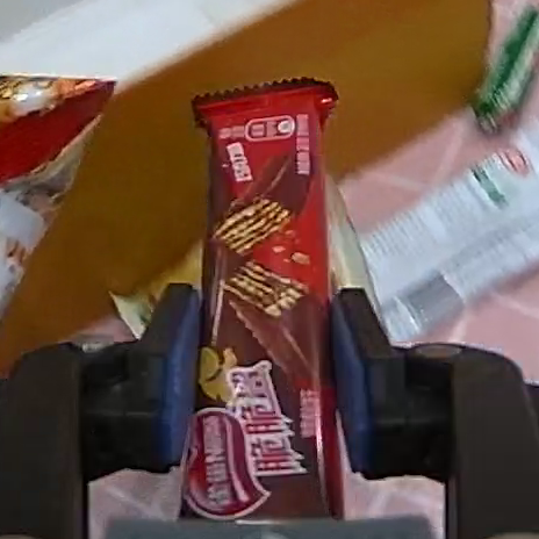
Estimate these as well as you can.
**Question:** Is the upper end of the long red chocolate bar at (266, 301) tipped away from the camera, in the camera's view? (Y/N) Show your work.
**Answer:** Ends: upper (269, 78); lower (262, 522)
Axis, lower to upper (right, down, forward): [0.01, -0.79, 0.61]
Result: Y

